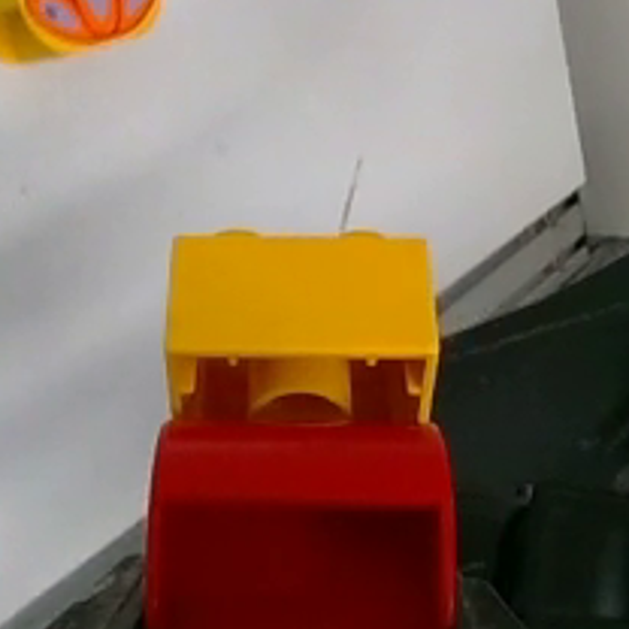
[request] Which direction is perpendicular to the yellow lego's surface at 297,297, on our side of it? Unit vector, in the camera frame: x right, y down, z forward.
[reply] x=0.00, y=-0.62, z=-0.78
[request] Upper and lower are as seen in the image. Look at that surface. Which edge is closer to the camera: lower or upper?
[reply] The lower edge.
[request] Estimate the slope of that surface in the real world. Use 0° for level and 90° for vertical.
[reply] 61 degrees.
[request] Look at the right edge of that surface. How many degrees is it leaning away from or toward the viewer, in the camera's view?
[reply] 1 degree toward the viewer.
